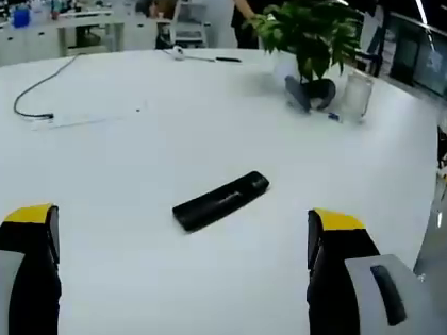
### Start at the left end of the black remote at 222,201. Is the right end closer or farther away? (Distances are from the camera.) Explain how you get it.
Ends: right 266,177; left 177,222
Axis, left to right (right, down, forward): (0.77, -0.33, 0.54)
Result: Farther away.

